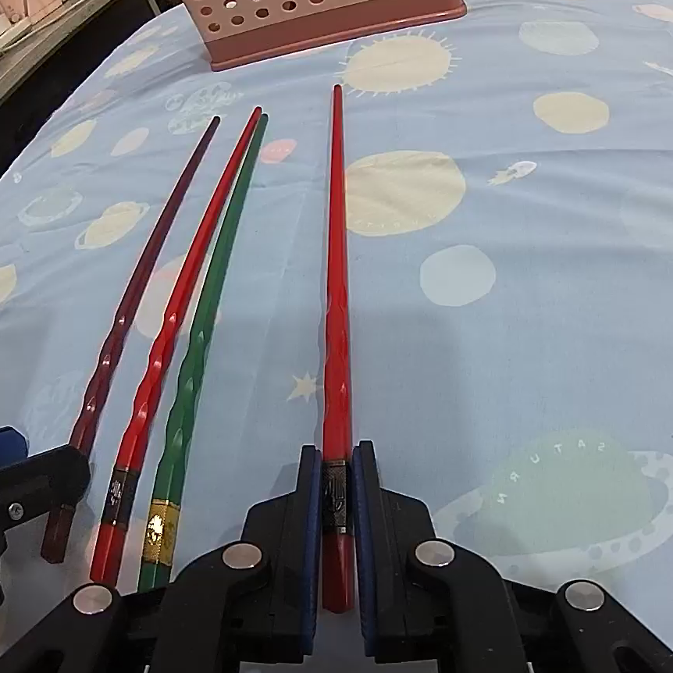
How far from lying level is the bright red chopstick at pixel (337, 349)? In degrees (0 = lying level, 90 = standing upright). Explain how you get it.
Ends: lower (338, 612); upper (337, 85)
Axis, upper to lower (right, down, forward): (0.00, 0.81, -0.59)
Up: (-0.27, -0.52, -0.81)
Result: 3°

